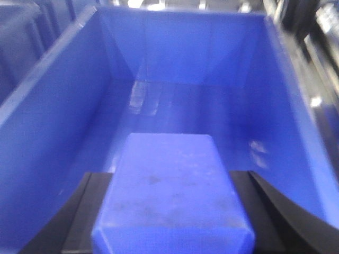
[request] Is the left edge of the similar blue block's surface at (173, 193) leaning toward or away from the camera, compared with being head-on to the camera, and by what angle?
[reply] toward by 1°
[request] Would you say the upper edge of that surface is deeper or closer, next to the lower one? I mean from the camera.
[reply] deeper
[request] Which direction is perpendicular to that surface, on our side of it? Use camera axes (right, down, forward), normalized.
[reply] [0.00, -0.92, -0.40]
